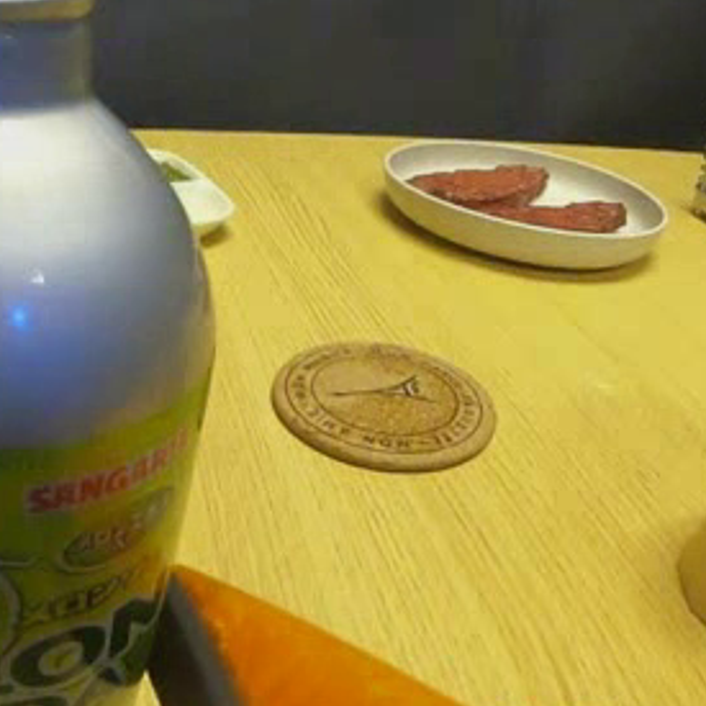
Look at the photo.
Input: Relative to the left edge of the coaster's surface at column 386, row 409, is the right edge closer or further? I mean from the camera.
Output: Further.
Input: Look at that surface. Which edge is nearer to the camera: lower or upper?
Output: Lower.
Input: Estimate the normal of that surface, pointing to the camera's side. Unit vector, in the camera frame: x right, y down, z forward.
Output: (0.14, -0.83, -0.54)
